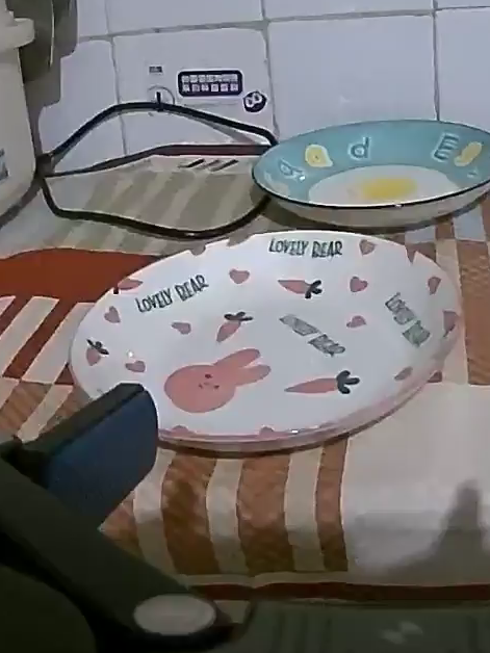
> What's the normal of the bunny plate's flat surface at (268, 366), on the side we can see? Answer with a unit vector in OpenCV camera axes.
(-0.15, -0.85, -0.51)
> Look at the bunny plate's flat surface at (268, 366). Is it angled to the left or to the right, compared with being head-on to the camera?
Left
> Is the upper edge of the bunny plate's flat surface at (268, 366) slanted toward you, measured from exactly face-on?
No
